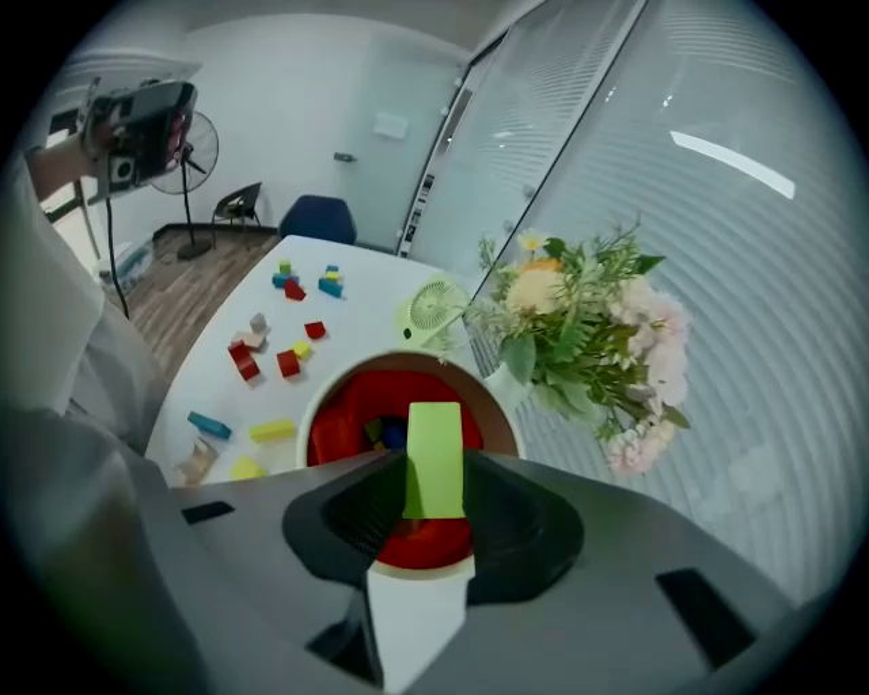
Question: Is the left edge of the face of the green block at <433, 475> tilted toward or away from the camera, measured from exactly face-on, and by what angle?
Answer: Away by 2°.

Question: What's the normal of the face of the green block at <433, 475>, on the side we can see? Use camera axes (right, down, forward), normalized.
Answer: [-0.03, -0.42, -0.91]

